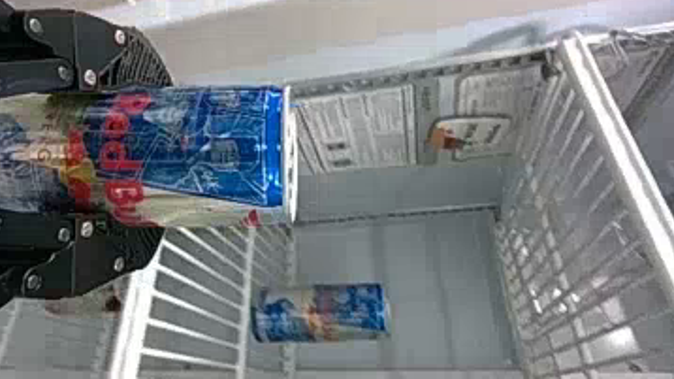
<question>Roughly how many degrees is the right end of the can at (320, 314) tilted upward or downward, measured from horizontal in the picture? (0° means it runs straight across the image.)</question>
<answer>4 degrees up</answer>
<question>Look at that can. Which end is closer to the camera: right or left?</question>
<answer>right</answer>
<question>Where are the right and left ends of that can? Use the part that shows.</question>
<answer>(389, 309) and (253, 319)</answer>
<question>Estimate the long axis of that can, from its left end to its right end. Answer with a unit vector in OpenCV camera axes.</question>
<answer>(0.99, -0.13, -0.10)</answer>
